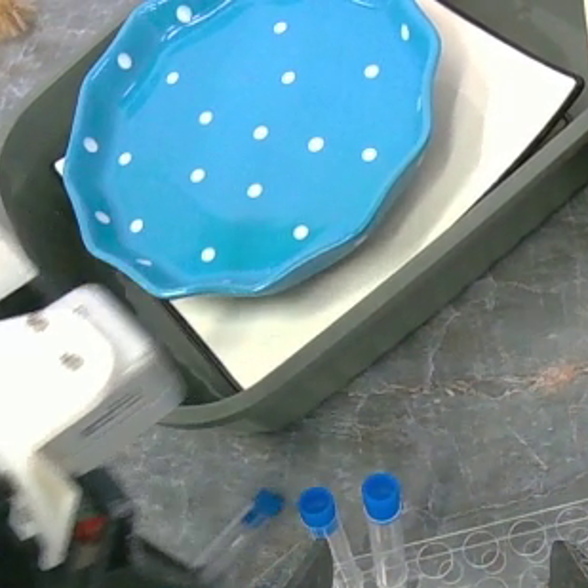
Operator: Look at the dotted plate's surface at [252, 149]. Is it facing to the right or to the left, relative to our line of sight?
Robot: left
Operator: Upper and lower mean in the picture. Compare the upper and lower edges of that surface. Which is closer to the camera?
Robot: lower
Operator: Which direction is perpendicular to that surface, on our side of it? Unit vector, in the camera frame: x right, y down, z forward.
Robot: (-0.43, -0.43, -0.80)
